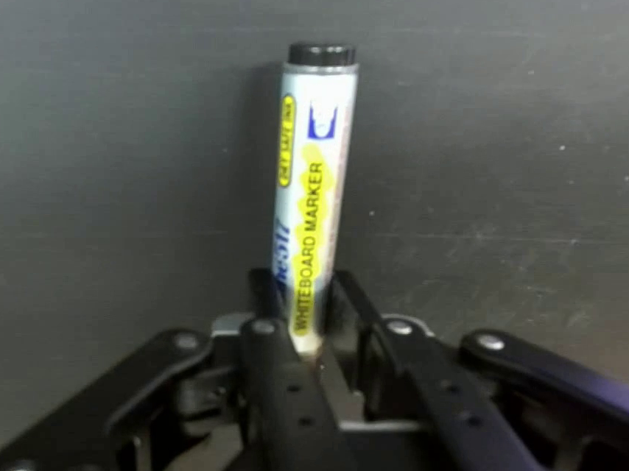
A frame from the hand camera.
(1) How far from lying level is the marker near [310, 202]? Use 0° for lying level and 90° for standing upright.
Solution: 1 deg
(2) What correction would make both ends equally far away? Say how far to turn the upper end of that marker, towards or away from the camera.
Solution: turn it 23 deg away from the camera
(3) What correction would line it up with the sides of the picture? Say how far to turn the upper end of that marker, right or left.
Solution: turn it 4 deg left
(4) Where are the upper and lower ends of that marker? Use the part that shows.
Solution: [322, 43] and [298, 354]
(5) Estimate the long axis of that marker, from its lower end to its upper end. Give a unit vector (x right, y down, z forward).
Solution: x=0.07, y=-0.91, z=-0.41
